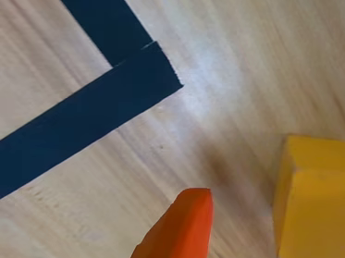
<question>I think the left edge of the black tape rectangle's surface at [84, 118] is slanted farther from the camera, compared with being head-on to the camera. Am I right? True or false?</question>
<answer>true</answer>
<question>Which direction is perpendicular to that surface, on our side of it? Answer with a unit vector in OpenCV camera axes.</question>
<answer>(-0.20, 0.27, -0.94)</answer>
